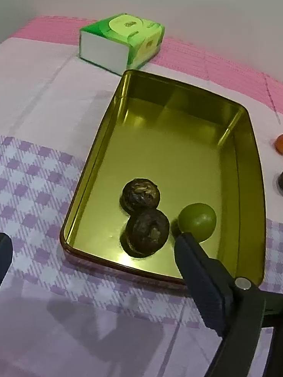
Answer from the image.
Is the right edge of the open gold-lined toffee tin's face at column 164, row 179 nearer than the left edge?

no

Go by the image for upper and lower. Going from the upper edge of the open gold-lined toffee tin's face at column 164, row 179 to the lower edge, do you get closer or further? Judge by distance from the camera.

closer

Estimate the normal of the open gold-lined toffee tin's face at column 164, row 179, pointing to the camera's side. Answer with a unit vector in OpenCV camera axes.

[0.22, -0.47, -0.85]

